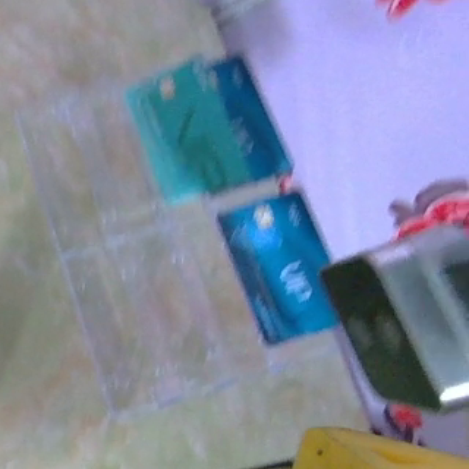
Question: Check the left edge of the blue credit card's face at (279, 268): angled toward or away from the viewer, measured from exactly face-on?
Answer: toward the viewer

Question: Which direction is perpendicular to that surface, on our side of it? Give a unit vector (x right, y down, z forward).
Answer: x=0.13, y=-0.19, z=-0.97

